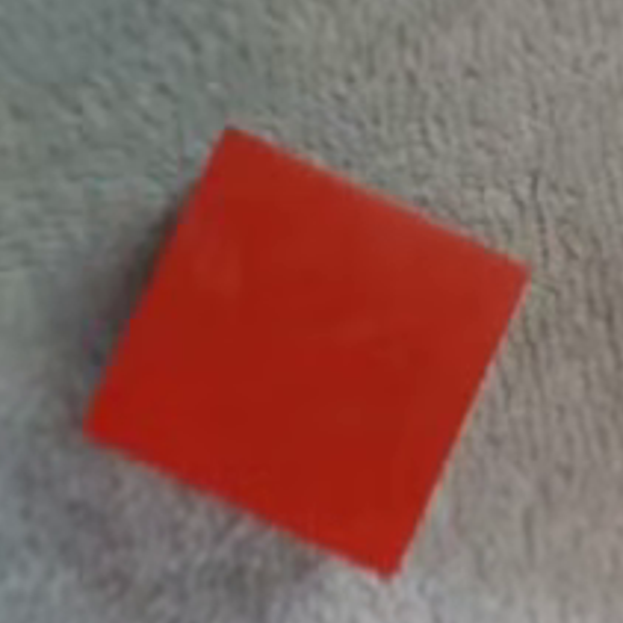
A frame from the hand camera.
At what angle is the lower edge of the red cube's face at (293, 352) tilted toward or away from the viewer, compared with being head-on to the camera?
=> 5 degrees toward the viewer
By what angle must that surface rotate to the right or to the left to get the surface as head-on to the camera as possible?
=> turn it 6 degrees to the left
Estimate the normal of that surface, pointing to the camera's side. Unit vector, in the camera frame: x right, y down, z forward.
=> (0.12, -0.11, -0.99)
